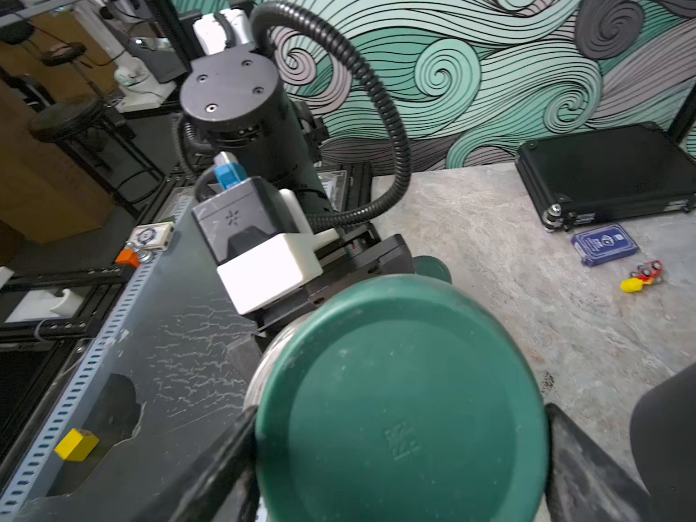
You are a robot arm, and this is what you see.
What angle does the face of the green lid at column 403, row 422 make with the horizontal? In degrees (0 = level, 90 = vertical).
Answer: 38°
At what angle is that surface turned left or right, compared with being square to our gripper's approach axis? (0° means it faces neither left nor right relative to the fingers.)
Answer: 2° left
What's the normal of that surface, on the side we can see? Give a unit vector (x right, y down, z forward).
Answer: (-0.19, 0.04, -0.98)
